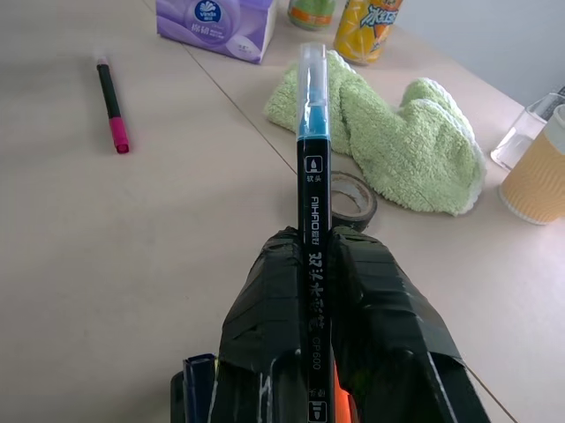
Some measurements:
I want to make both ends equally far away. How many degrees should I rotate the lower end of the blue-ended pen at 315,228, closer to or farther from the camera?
Turn it 19 deg farther from the camera

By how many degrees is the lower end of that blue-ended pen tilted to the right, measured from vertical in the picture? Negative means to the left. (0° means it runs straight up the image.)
2

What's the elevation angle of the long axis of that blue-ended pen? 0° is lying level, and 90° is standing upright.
24 deg

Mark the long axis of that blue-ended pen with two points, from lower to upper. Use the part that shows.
320,422 and 310,43

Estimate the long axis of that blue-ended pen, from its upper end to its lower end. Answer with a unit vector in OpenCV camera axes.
x=0.00, y=0.96, z=-0.29

